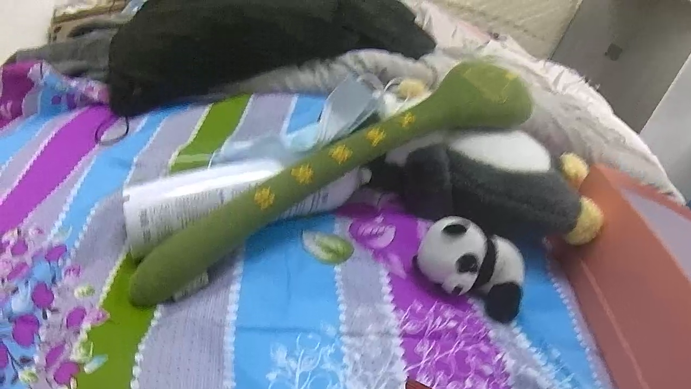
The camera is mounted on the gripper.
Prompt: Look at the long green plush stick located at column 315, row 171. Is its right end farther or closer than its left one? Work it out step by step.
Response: Ends: right column 522, row 79; left column 131, row 301
Axis, left to right (right, down, forward): x=0.78, y=-0.47, z=0.42
Result: Farther.

